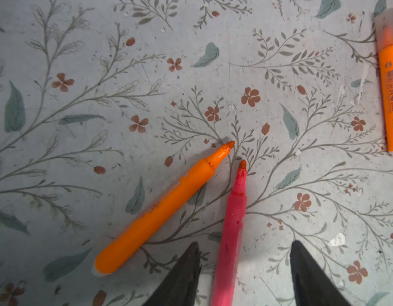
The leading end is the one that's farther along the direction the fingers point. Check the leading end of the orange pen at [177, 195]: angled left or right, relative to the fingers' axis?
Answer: right
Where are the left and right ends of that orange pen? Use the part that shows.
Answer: [94, 274] and [233, 141]
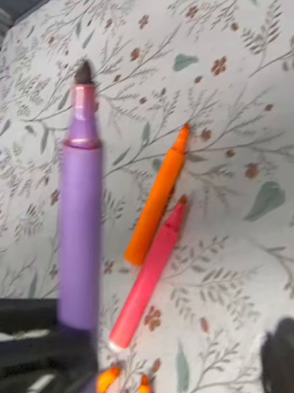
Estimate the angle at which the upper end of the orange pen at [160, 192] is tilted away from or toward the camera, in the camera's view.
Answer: 1 deg away from the camera
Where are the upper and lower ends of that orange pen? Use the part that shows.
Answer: [188, 124] and [131, 264]
